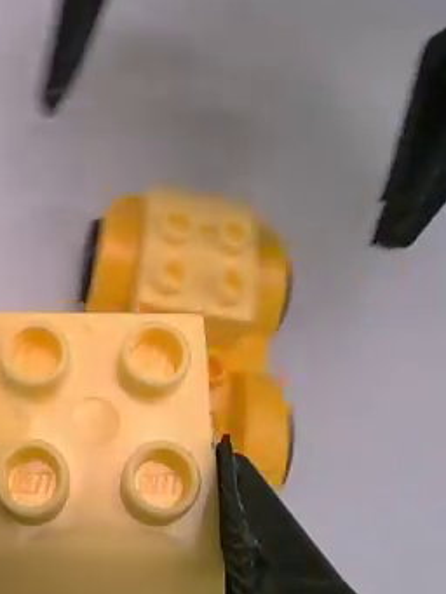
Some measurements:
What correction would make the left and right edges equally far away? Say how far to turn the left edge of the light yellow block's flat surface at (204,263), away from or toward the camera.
Turn it 15 deg away from the camera.
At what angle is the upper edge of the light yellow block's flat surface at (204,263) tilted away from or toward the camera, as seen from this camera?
30 deg away from the camera.
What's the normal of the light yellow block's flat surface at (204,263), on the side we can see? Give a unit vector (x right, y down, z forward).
x=0.24, y=-0.45, z=-0.86
